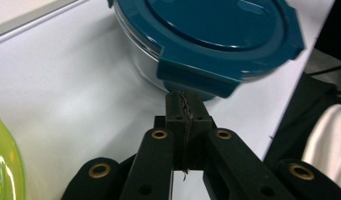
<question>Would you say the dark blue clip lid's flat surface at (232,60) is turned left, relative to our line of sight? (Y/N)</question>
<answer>N</answer>
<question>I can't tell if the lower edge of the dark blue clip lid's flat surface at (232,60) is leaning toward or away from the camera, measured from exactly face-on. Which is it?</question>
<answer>toward</answer>
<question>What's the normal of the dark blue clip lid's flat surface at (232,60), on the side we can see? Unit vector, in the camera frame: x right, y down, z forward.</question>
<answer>[0.20, -0.44, -0.87]</answer>
